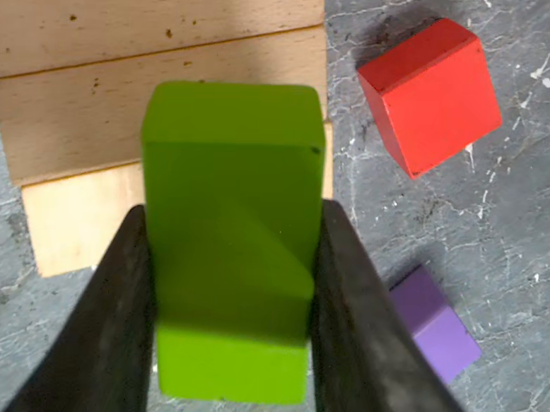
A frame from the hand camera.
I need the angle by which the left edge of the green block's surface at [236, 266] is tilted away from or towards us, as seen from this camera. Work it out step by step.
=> Normal (right, down, forward): x=0.08, y=0.69, z=-0.72
Result: towards by 1°
